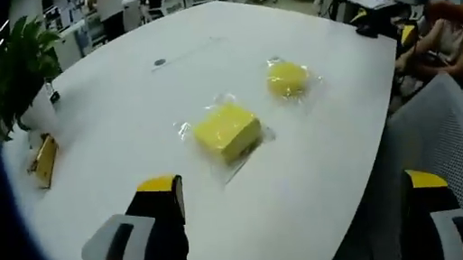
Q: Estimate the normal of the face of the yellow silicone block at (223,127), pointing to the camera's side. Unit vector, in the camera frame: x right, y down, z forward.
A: (-0.19, -0.64, -0.74)
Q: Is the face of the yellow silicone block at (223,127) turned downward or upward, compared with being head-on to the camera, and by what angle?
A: 42° up.
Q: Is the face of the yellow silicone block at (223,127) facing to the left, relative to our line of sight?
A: Yes.
